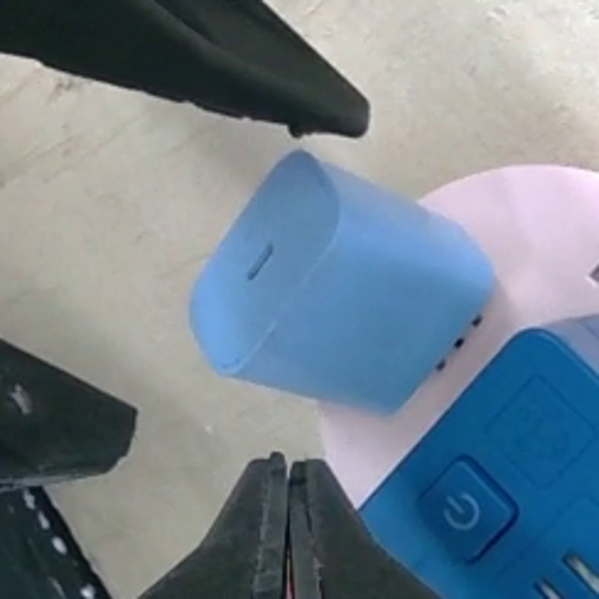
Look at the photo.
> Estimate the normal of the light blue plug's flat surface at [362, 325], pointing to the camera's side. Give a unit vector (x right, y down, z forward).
[0.49, 0.58, -0.65]
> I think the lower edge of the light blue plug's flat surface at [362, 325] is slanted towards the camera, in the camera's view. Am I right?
No.
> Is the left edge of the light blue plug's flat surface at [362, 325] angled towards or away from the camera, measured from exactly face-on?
Towards.
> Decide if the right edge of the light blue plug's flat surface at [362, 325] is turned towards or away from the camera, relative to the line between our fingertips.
Away.
